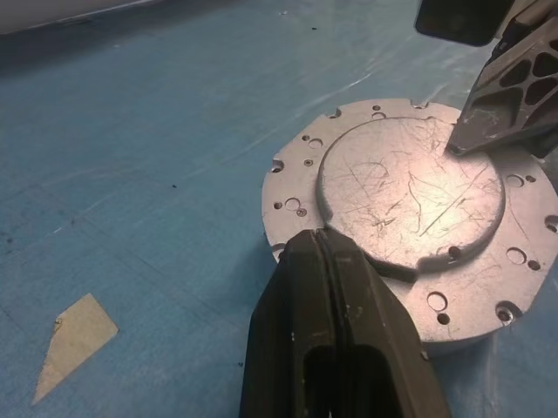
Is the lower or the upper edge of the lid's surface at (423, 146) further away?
The upper edge.
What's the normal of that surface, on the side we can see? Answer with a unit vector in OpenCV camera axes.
[-0.05, -0.55, -0.83]
